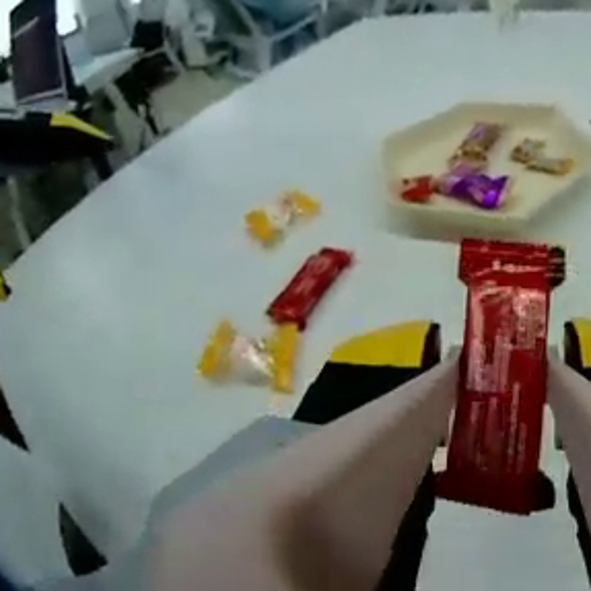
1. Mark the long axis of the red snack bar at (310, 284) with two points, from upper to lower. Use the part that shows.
(343, 245) and (277, 324)
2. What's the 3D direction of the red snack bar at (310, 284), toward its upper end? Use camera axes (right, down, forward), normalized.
(0.60, -0.69, 0.41)
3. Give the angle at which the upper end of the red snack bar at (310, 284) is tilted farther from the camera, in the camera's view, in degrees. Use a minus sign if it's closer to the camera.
27
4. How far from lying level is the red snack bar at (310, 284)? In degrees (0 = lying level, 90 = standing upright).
2°
